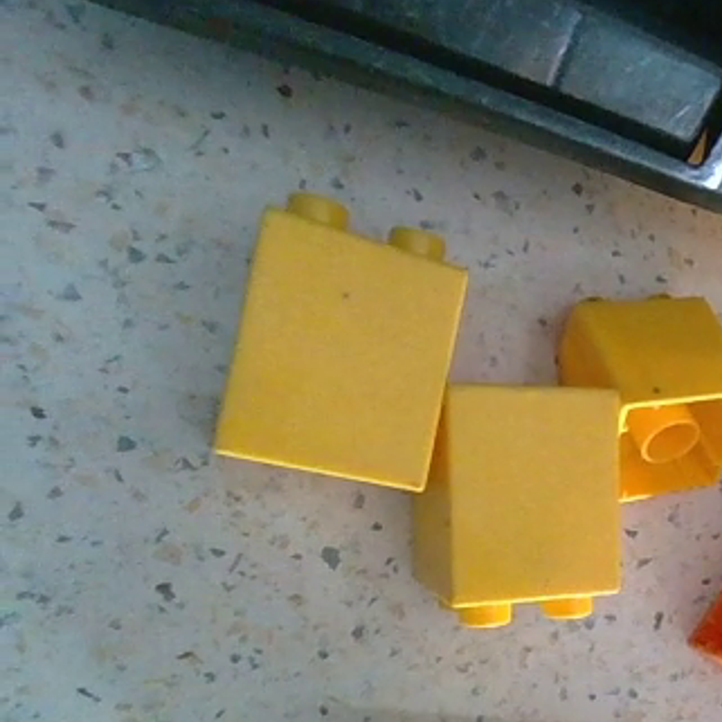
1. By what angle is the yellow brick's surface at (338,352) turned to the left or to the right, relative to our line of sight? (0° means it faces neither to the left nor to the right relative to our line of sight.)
To the right by 6°.
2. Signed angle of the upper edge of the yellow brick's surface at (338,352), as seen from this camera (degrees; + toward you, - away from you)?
-6
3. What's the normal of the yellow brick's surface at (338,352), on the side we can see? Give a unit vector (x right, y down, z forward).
[0.13, -0.09, -0.99]
